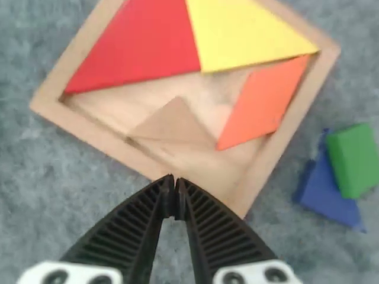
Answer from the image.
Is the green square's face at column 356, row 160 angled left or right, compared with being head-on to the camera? Right.
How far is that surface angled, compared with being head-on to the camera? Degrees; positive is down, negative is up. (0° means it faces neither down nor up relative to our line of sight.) 0
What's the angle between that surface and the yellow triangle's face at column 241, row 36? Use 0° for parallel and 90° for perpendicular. 10 degrees.
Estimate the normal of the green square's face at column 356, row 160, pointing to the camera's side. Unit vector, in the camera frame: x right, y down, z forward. [0.31, -0.04, -0.95]
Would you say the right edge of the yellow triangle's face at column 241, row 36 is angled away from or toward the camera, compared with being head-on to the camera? Away.
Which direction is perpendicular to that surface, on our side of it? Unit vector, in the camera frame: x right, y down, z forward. [0.16, 0.01, -0.99]
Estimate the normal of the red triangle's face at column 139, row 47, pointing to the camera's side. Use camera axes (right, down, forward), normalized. [0.15, 0.01, -0.99]
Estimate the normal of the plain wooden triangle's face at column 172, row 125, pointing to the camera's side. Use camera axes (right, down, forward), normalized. [0.15, 0.00, -0.99]
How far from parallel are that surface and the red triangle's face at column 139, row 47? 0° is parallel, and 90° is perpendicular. 0 degrees.
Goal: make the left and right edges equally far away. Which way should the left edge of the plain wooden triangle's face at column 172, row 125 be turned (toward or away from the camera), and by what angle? Turn it away from the camera by 5 degrees.
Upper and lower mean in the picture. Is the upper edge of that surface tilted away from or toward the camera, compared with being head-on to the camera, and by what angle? Away by 3 degrees.
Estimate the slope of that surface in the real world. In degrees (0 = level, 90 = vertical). 1 degree.
